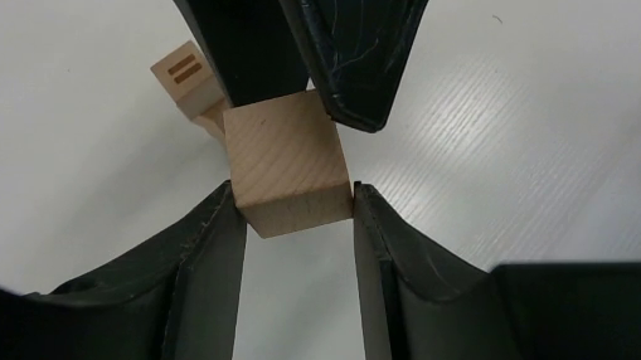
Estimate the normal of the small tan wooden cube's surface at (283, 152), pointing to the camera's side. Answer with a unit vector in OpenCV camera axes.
[-0.11, -0.40, -0.91]
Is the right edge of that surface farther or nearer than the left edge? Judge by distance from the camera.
Nearer
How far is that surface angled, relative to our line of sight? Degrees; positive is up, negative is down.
27
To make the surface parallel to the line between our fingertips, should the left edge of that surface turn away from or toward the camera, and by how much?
Turn it toward the camera by 6 deg
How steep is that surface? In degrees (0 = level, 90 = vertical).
9 deg
